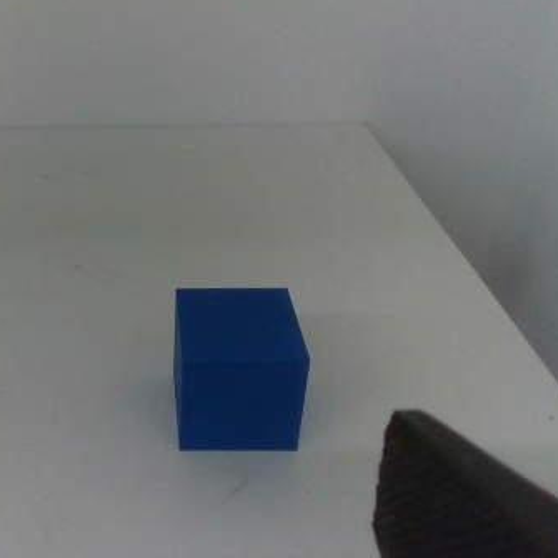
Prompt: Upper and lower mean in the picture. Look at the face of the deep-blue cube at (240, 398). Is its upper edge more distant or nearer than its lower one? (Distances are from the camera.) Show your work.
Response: Normal (right, down, forward): [0.15, 0.57, -0.81]
Result: Nearer

